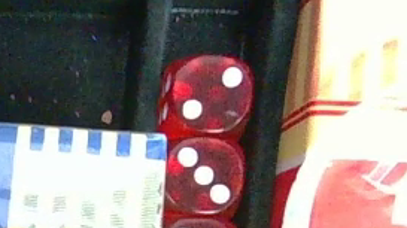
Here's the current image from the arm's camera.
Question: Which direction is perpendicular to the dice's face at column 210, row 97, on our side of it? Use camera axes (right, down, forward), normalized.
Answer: (0.19, -0.21, -0.96)

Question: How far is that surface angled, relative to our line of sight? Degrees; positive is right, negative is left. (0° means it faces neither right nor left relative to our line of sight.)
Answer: 12

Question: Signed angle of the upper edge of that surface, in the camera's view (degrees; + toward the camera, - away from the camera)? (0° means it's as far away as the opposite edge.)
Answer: -14

